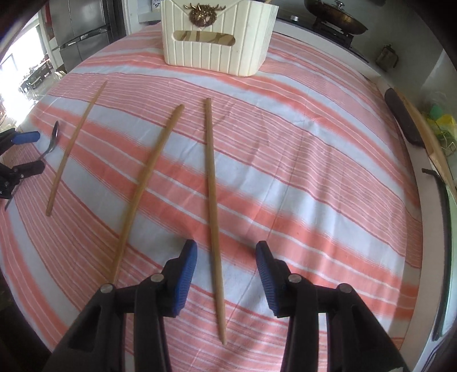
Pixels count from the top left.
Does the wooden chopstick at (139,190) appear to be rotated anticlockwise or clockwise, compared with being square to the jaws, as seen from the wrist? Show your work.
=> Ends: upper (182,104); lower (113,283)
Axis, lower to upper (right, down, forward): [0.18, -0.87, 0.45]
Fingers: [-0.02, -0.19, 0.98]
Result: clockwise
